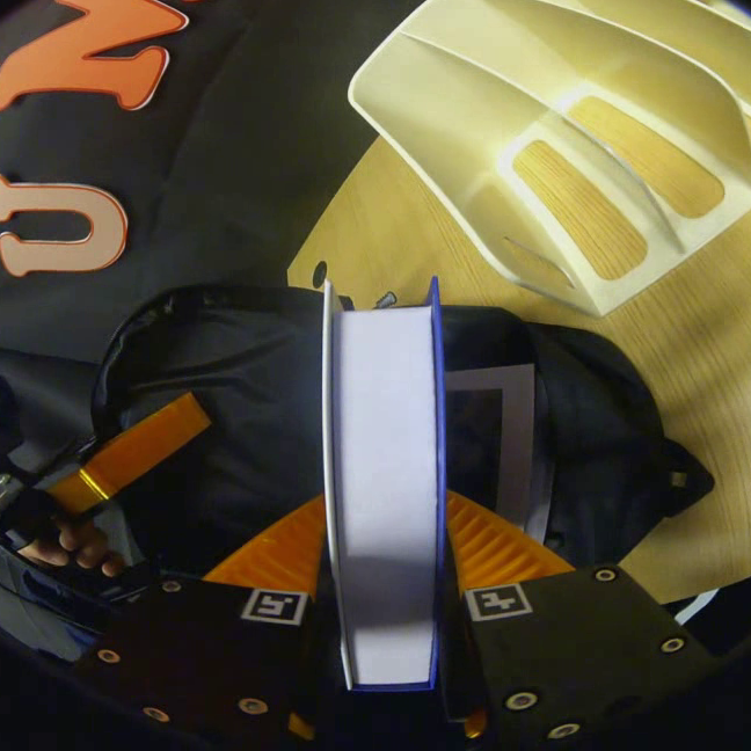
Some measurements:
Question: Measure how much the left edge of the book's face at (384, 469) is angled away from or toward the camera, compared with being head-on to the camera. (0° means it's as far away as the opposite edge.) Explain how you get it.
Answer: Normal (right, down, forward): (-0.04, -0.13, -0.99)
Result: 1° away

